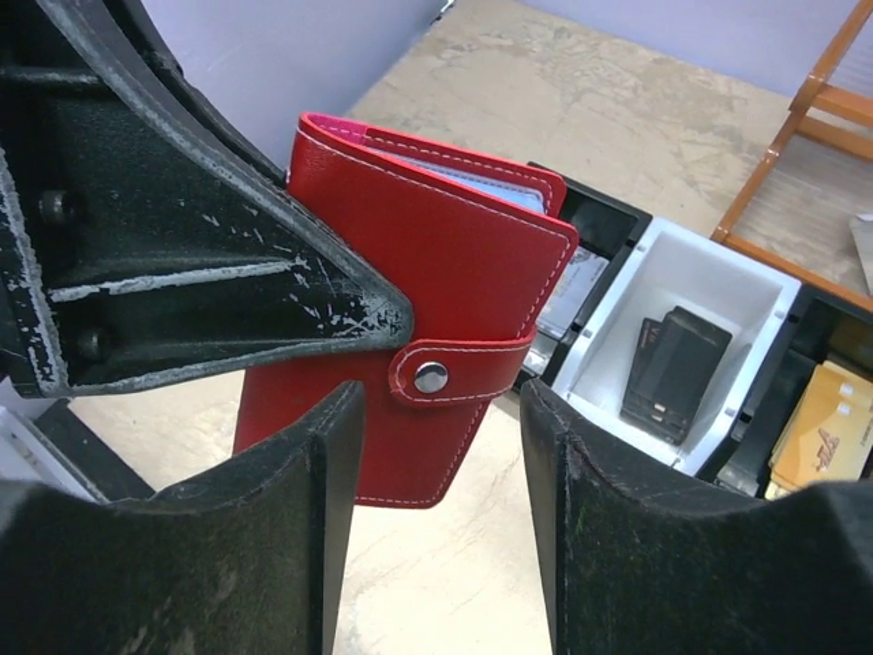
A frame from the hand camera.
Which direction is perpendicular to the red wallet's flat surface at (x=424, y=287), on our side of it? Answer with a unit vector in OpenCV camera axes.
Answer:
x=0.19, y=0.46, z=-0.87
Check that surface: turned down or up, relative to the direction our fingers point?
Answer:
Up
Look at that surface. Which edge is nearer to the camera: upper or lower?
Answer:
Upper
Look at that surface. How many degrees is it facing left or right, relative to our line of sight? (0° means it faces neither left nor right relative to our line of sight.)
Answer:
Right by 11 degrees
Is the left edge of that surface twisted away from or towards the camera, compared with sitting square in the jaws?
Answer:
Towards
